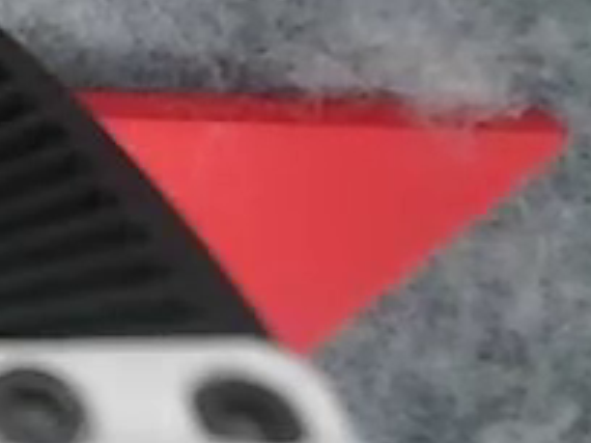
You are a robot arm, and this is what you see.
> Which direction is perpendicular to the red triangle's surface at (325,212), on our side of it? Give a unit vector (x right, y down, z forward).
[0.28, 0.42, -0.86]
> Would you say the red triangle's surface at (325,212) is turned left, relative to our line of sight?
No
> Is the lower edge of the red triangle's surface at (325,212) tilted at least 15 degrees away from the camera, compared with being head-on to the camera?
Yes
